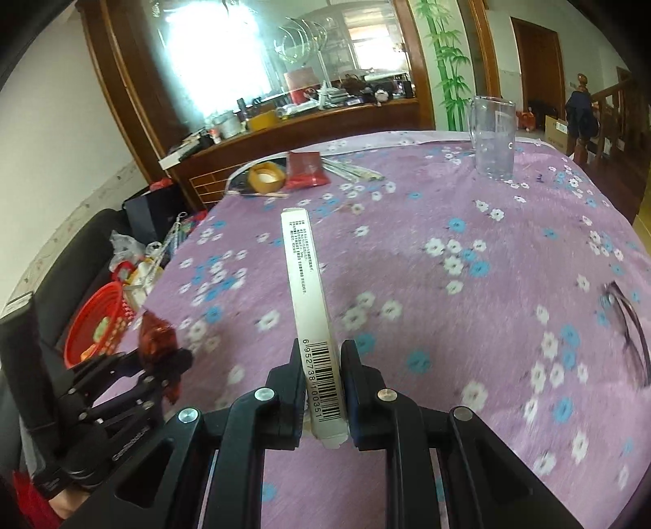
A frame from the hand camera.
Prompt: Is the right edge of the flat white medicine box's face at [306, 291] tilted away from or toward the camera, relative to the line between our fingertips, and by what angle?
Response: 0°.

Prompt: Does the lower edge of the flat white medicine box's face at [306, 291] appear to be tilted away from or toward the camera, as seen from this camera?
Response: Toward the camera.

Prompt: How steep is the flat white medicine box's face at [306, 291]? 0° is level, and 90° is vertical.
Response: 25°.

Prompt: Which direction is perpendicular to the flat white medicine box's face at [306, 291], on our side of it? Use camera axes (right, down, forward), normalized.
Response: x=0.02, y=-0.45, z=-0.89

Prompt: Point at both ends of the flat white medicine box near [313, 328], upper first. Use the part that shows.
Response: [292, 207] and [337, 448]

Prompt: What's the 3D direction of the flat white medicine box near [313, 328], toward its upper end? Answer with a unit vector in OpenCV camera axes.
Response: x=-0.19, y=-0.89, z=0.42

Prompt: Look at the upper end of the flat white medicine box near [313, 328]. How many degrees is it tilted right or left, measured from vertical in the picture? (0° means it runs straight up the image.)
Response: 10° left.

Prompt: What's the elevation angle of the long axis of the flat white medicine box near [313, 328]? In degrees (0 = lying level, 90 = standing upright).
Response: 23°.

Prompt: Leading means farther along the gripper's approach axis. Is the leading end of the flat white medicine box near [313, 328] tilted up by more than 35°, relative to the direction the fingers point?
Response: Yes.

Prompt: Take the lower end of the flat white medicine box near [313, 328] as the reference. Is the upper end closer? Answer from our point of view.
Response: No.

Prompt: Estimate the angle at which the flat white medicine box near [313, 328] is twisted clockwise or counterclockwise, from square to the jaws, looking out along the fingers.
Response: 13° counterclockwise.

